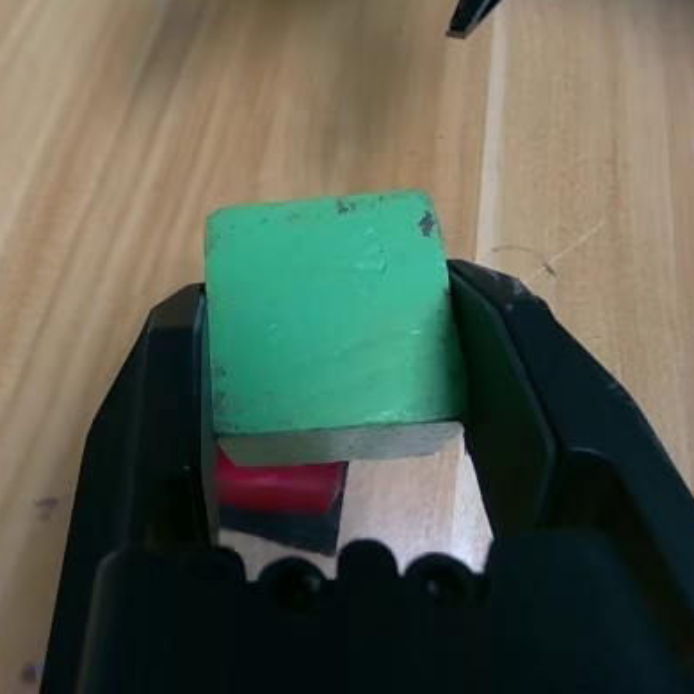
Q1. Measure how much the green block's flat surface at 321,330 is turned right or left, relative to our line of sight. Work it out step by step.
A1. Normal (right, down, forward): (0.04, -0.33, -0.94)
Result: 0 degrees

